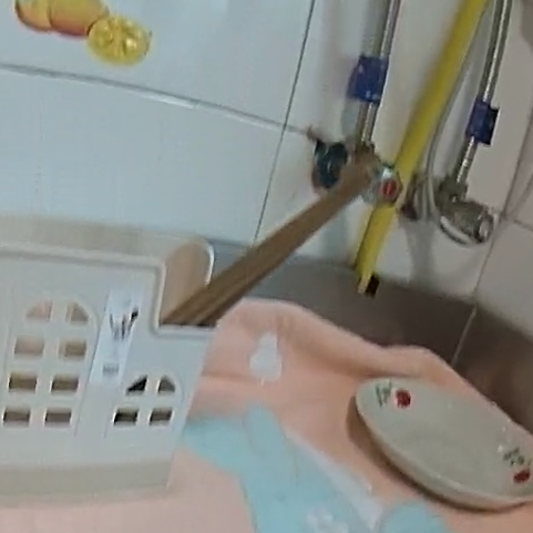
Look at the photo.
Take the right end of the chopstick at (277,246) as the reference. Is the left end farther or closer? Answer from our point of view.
Farther
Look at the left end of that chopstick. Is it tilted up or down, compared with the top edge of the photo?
Down
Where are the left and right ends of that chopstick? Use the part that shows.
(173,334) and (381,162)
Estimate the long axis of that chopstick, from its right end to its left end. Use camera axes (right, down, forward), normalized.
x=-0.72, y=0.60, z=0.35
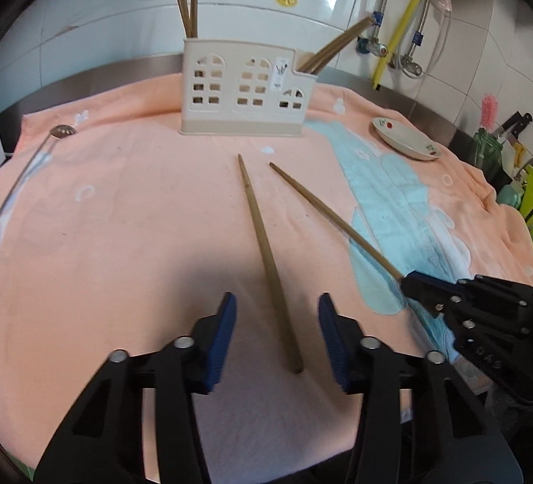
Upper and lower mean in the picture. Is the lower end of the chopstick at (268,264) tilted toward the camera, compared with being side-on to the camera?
Yep
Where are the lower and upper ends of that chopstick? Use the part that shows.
(299,373) and (240,153)
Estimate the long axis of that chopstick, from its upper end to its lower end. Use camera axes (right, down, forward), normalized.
x=0.21, y=0.77, z=-0.60
